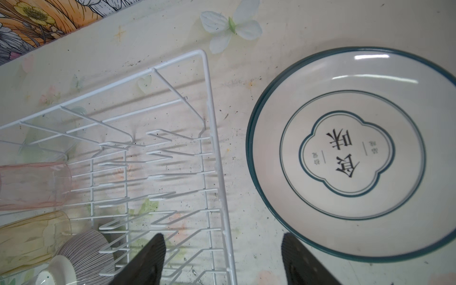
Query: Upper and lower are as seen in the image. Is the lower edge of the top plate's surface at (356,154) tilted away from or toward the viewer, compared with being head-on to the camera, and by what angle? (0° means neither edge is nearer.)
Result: Toward the viewer by 6 deg.
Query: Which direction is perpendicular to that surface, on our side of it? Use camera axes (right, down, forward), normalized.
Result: x=-0.29, y=-0.16, z=-0.94
